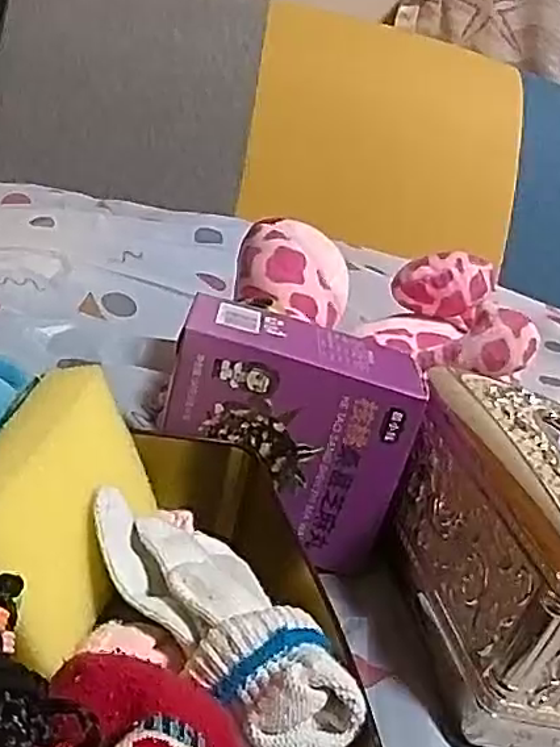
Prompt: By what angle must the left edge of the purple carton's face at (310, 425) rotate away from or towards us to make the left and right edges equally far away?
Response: turn it away from us by 1 degree

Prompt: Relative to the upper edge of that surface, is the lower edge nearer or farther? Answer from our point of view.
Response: farther

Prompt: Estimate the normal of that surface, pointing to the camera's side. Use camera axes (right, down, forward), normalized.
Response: [-0.01, 0.34, -0.94]

